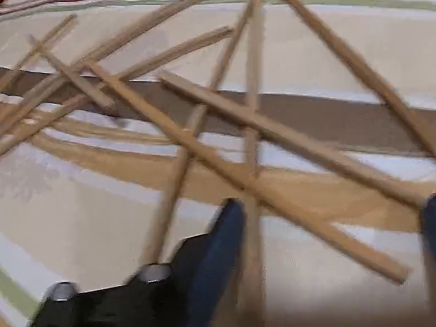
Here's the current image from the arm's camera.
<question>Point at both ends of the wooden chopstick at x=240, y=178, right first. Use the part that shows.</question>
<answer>x=407, y=277 and x=88, y=61</answer>
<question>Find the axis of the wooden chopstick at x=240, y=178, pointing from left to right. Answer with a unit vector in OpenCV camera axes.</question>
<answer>x=0.68, y=0.47, z=-0.56</answer>
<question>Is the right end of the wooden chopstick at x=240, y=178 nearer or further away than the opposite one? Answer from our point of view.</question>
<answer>Nearer.</answer>
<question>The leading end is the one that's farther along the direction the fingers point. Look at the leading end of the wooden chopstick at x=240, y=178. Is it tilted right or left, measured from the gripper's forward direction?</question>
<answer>Left.</answer>
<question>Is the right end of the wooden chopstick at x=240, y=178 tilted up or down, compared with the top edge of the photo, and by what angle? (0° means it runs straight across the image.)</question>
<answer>Down by 34°.</answer>
